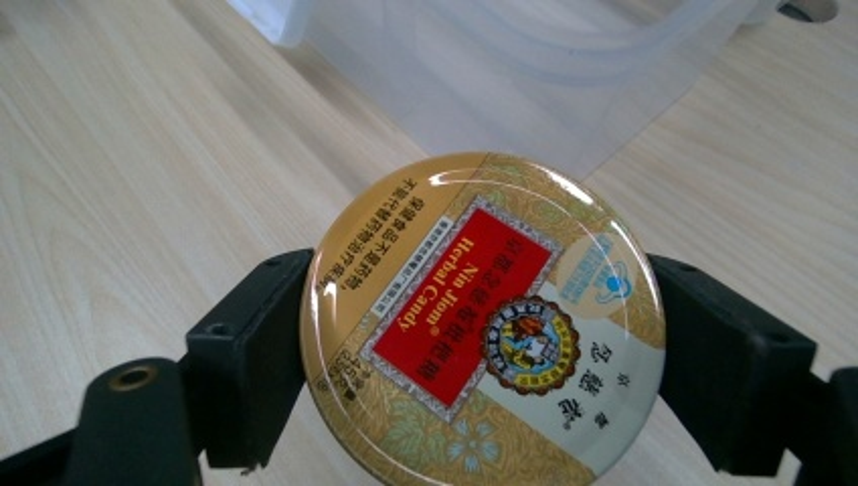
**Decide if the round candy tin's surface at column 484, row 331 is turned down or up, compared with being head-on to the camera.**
up

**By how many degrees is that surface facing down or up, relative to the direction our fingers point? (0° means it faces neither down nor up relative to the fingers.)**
38 deg up

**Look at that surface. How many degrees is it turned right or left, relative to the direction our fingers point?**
3 deg left

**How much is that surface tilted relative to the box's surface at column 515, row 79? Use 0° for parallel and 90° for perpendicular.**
7 deg

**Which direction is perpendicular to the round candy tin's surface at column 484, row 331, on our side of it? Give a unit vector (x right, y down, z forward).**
[-0.04, -0.35, -0.94]

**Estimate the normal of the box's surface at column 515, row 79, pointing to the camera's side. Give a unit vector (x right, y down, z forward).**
[0.03, -0.43, -0.90]

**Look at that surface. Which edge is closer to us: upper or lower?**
lower

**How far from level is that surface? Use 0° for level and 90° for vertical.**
0 deg

